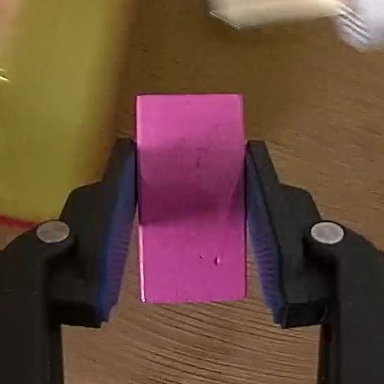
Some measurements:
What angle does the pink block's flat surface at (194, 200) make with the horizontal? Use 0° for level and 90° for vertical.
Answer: 12 deg.
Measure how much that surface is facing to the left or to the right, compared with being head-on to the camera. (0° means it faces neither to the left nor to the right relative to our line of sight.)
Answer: 2 deg right.
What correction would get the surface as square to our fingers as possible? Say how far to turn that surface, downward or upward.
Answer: Turn it 33 deg down.
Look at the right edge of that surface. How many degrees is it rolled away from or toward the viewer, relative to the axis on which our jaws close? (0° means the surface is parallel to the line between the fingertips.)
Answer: 1 deg away.
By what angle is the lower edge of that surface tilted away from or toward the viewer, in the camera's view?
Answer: 5 deg away.
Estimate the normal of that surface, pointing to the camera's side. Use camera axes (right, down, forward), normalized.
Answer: [0.03, 0.06, -1.00]
